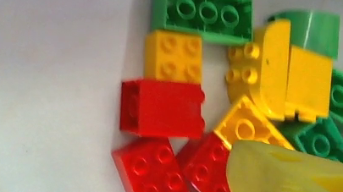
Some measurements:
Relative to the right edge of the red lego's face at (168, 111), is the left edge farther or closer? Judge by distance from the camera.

closer

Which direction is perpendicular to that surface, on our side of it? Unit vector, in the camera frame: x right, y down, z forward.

[0.47, -0.03, -0.88]

